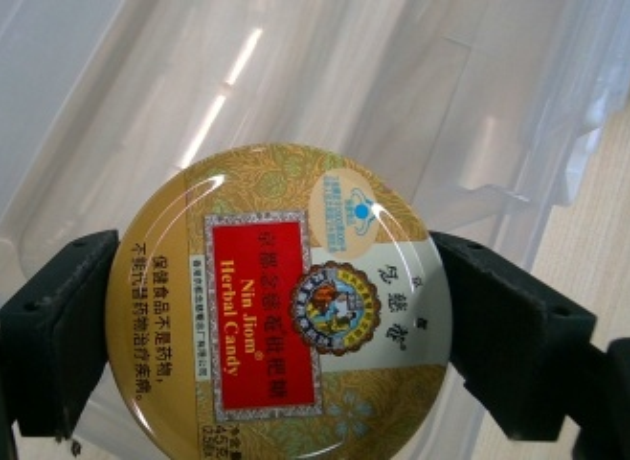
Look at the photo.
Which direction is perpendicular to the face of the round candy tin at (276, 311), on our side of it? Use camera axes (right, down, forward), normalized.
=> x=0.18, y=-0.11, z=-0.98
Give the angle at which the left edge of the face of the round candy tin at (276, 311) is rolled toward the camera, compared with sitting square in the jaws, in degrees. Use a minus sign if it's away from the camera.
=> -1
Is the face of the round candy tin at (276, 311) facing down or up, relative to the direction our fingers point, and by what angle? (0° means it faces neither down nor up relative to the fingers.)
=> Up by 24°.
